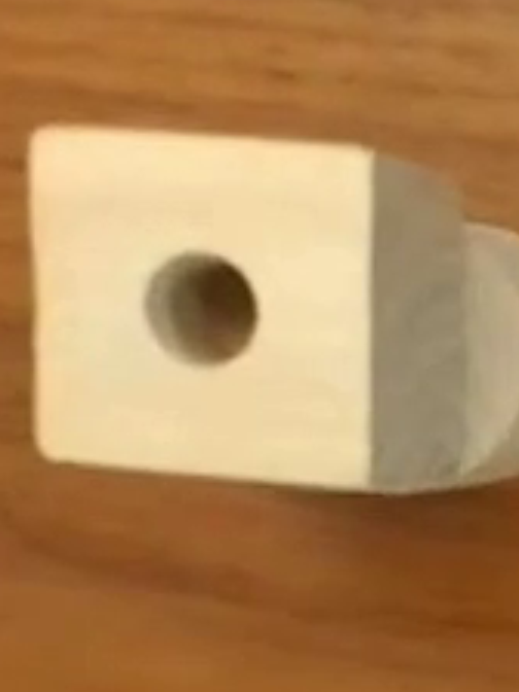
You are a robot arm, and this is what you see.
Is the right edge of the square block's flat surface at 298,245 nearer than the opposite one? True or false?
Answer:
True
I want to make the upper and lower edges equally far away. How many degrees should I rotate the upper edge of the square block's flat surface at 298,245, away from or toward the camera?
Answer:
Turn it toward the camera by 3°
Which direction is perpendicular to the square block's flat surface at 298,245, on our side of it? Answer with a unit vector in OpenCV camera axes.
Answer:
x=-0.38, y=0.00, z=-0.93
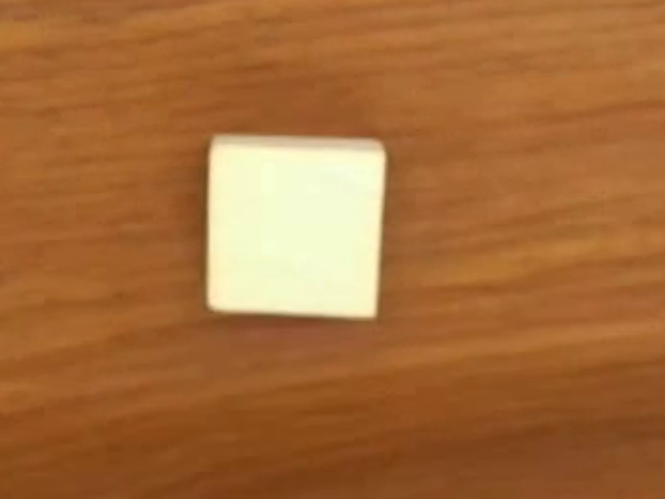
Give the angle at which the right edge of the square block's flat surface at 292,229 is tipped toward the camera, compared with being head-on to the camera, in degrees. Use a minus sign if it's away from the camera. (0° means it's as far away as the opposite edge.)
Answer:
4
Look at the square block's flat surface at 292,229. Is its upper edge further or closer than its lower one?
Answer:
Closer
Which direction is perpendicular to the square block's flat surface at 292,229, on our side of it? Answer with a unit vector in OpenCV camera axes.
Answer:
x=-0.04, y=0.21, z=-0.98
